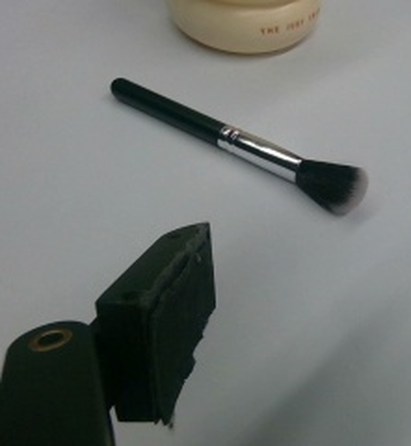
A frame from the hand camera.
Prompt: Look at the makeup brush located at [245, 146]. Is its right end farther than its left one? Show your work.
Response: Ends: right [361, 200]; left [111, 85]
Axis, left to right (right, down, forward): [0.79, 0.43, -0.44]
Result: nope

